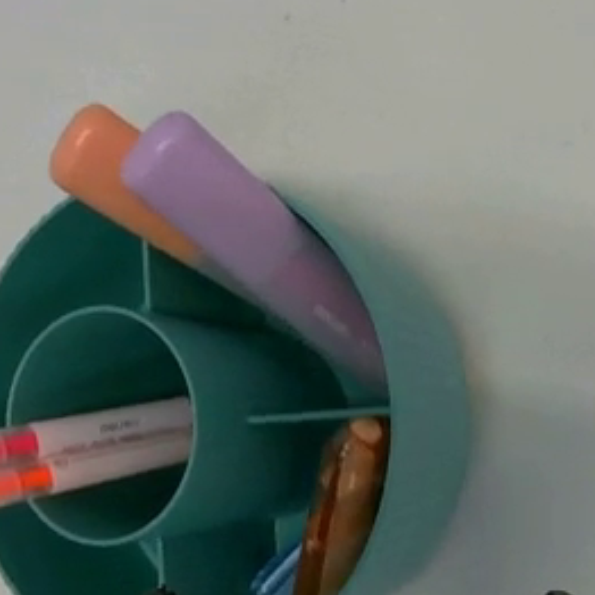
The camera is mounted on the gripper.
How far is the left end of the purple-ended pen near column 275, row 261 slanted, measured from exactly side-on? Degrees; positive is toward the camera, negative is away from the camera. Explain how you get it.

Ends: left column 143, row 133; right column 396, row 379
Axis, right to left (right, down, forward): (-0.62, -0.59, -0.52)
Result: 30

